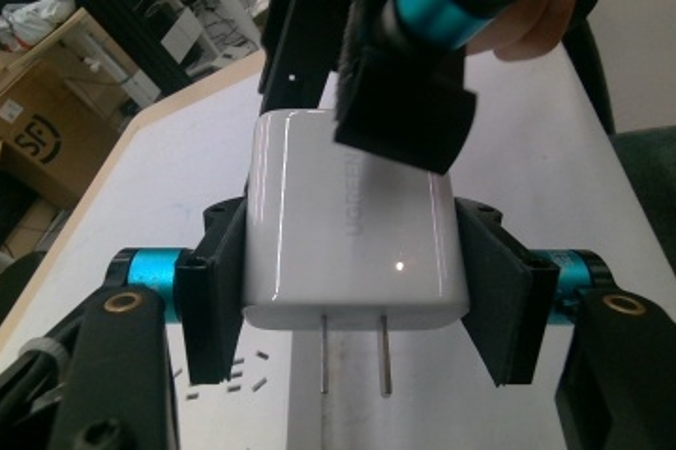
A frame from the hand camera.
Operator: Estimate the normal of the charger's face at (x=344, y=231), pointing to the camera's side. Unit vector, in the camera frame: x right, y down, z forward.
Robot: x=0.02, y=-0.44, z=-0.90
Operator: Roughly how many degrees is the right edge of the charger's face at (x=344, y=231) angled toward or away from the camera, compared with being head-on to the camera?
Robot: away by 2 deg
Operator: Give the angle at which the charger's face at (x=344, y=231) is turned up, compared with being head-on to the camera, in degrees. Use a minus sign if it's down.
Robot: 25
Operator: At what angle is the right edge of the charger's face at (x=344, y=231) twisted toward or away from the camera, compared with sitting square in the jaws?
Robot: toward by 2 deg
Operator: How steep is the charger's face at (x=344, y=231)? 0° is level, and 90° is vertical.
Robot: 31 deg
